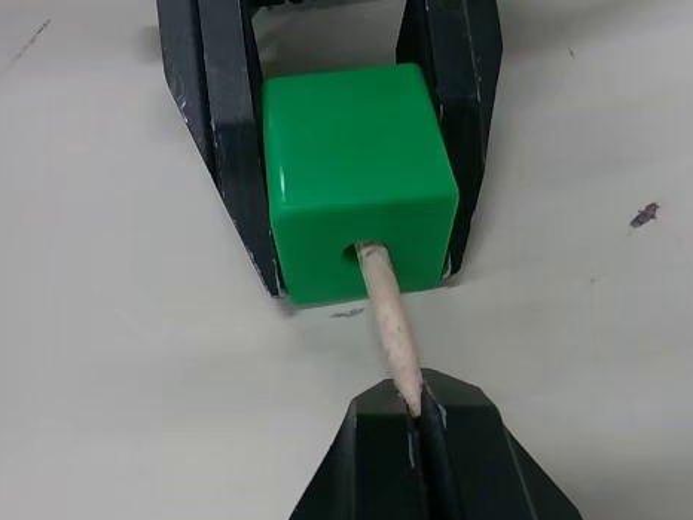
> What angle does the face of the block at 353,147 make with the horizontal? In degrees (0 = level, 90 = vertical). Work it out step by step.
Normal (right, down, forward): x=-0.03, y=-0.55, z=-0.83
Up: x=-0.07, y=-0.54, z=-0.84
Result: 3 deg
